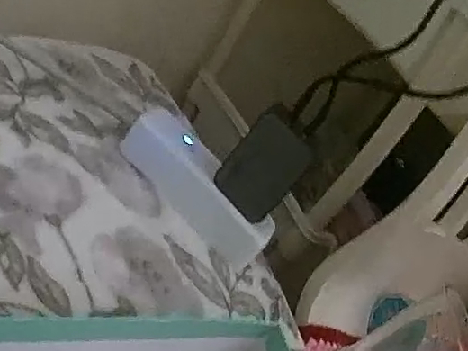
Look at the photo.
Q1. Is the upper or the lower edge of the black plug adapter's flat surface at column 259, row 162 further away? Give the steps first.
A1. Normal (right, down, forward): (-0.24, 0.28, -0.93)
Result: lower

